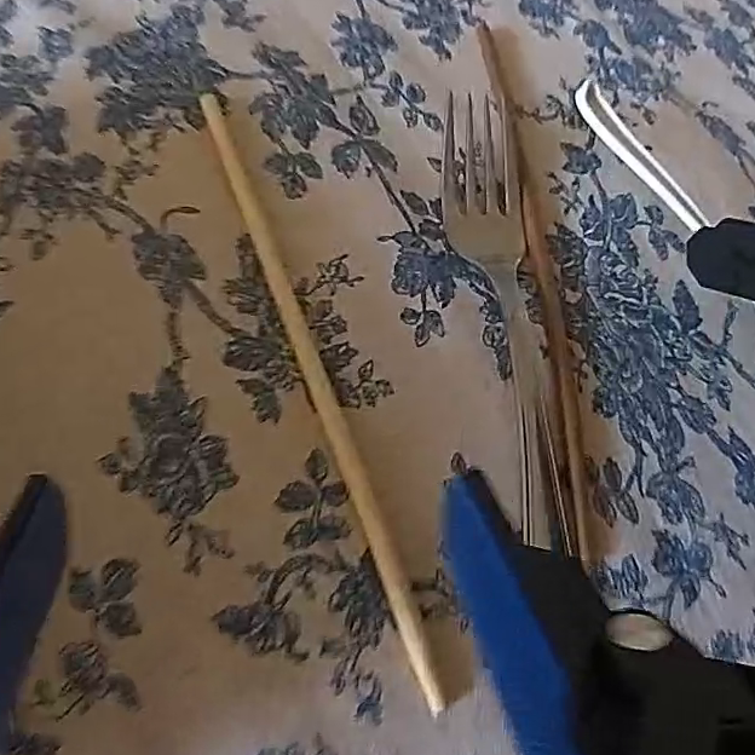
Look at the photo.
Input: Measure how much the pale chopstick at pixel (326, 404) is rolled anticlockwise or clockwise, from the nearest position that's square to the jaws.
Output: anticlockwise by 25°
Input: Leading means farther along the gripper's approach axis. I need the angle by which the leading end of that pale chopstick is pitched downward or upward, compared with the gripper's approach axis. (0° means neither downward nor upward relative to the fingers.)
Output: up by 43°
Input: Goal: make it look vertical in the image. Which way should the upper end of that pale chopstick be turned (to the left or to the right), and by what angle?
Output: turn it right by 21°
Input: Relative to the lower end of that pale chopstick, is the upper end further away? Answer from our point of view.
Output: yes
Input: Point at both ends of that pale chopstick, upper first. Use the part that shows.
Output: (204, 94) and (443, 712)
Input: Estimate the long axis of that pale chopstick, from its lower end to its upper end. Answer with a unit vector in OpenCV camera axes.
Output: x=-0.37, y=-0.86, z=0.36
